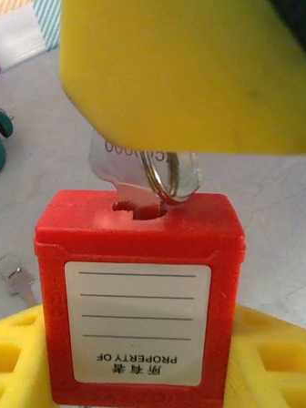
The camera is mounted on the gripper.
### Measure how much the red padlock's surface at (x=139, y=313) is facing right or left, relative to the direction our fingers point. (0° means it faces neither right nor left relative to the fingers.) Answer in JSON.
{"direction": "left", "degrees": 3}

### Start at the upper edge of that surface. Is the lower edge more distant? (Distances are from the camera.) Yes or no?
Yes

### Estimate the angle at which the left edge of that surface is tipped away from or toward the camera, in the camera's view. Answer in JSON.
{"direction": "away", "degrees": 3}

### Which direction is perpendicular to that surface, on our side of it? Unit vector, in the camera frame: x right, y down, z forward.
(-0.01, 0.35, -0.94)

